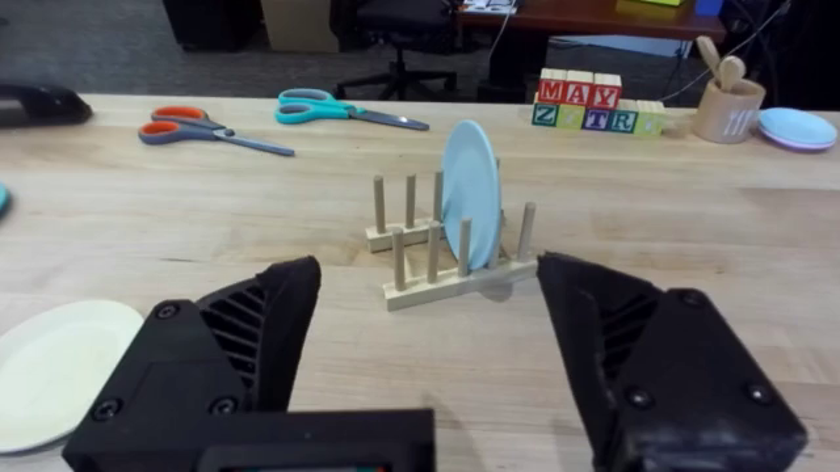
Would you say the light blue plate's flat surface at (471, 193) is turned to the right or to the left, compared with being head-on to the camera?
To the left
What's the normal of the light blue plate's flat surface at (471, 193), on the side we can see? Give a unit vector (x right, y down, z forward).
(-0.96, 0.09, -0.25)
